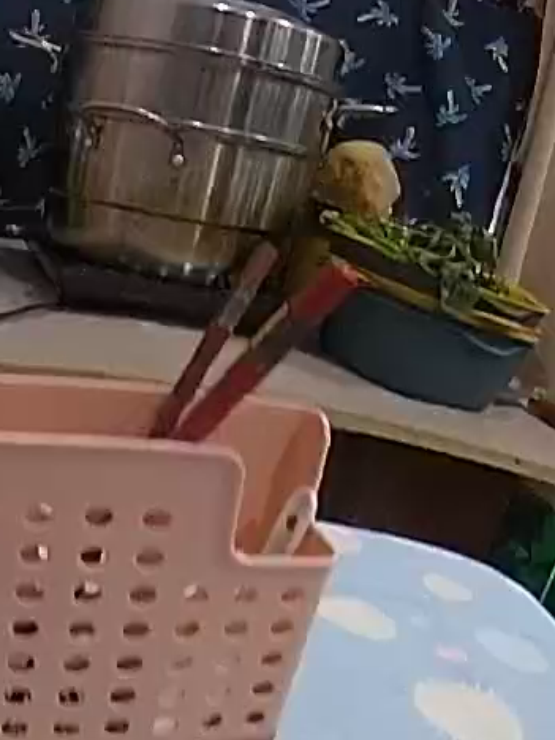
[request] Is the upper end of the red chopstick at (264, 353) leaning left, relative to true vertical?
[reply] no
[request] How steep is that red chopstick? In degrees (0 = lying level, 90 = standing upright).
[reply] 62 degrees
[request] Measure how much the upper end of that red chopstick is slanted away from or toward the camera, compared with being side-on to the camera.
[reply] 22 degrees toward
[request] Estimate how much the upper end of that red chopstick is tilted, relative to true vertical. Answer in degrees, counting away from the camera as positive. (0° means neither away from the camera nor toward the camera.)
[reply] -12
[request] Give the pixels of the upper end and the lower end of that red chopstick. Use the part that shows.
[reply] (350, 266) and (180, 442)
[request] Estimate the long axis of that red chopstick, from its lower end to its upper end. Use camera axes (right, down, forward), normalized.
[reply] (0.63, -0.68, -0.37)
